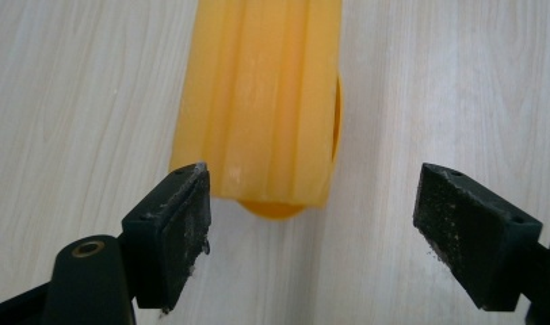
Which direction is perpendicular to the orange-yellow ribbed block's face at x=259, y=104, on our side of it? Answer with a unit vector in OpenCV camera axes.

[-0.14, -0.20, -0.97]

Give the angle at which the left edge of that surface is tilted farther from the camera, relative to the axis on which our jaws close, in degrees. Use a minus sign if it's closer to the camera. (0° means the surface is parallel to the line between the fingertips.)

6

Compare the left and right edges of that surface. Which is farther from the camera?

The left edge

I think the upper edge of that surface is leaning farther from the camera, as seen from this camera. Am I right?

Yes

